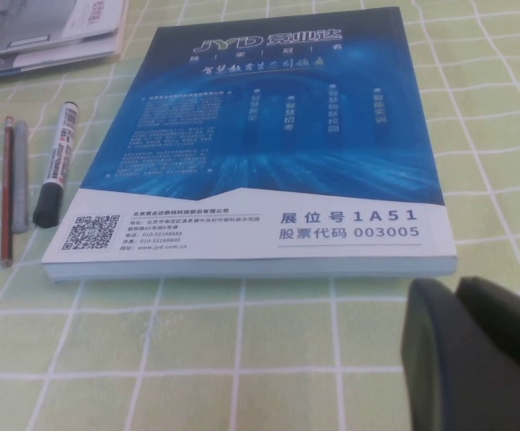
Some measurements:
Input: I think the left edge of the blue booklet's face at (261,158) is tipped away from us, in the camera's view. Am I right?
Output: yes
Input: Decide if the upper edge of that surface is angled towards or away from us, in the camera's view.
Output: away
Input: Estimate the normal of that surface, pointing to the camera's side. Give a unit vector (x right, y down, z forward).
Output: (-0.12, -0.73, -0.68)
